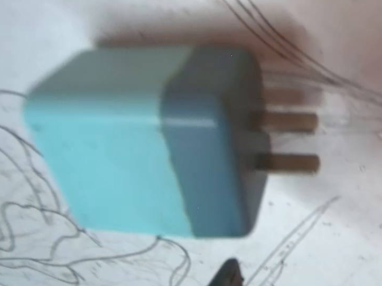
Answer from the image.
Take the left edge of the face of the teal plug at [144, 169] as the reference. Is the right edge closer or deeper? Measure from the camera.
Closer.
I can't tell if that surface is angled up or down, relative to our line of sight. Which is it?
Down.
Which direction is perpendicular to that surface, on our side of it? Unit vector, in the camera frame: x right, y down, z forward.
(-0.35, 0.60, -0.72)
